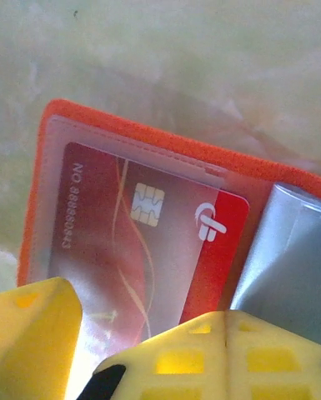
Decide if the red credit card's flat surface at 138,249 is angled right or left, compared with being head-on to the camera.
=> left
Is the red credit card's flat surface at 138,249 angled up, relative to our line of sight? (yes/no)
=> no
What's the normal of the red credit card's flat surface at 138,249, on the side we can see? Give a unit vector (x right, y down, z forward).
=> (-0.37, 0.25, -0.90)
